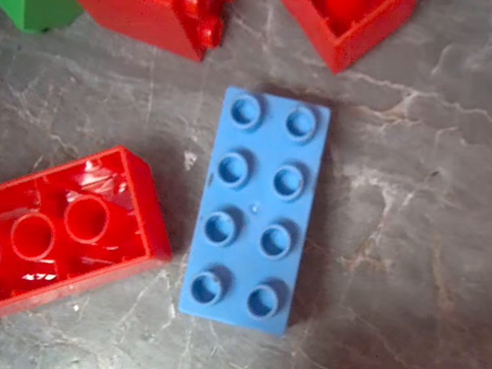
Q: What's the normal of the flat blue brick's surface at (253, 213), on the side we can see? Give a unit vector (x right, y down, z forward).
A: [-0.16, -0.21, -0.97]
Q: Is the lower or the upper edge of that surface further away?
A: the upper edge
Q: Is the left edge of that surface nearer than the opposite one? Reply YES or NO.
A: NO
